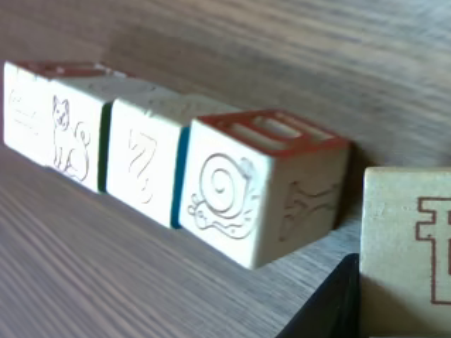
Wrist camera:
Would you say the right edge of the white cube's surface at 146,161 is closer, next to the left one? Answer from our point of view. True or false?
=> true
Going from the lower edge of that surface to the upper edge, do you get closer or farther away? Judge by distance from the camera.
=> closer
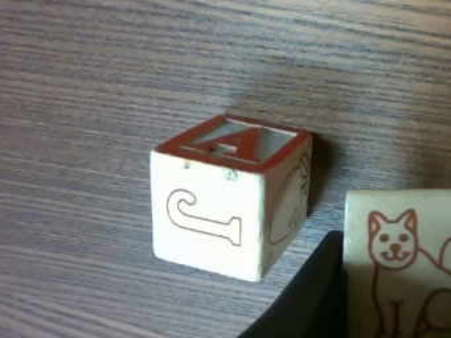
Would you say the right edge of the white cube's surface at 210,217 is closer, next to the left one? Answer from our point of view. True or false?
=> true
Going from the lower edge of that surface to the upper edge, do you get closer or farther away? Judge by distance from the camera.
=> closer
